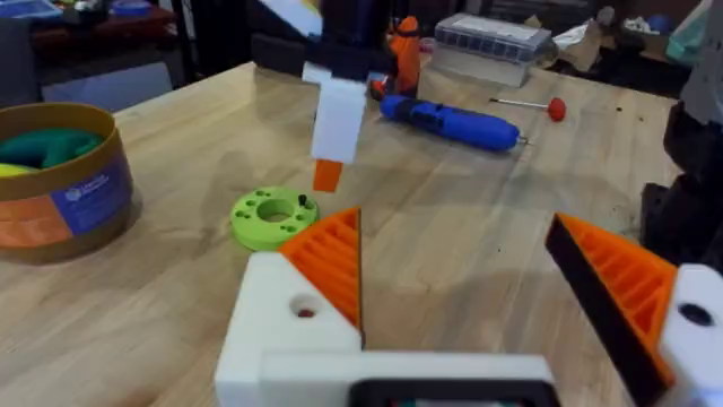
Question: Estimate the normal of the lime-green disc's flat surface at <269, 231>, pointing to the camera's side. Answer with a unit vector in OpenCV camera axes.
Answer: x=0.05, y=-0.79, z=-0.62

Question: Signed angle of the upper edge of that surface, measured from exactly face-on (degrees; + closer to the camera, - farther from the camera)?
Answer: -48

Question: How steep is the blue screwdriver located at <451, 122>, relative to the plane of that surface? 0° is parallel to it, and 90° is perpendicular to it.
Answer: 1°.

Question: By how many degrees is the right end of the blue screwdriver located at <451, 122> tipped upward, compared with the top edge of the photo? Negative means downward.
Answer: -15

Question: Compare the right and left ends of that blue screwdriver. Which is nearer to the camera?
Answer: Right.

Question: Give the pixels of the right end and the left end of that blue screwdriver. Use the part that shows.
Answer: <525, 142> and <380, 103>

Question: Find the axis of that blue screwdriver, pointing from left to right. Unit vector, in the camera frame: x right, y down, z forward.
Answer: x=0.85, y=0.33, z=-0.40

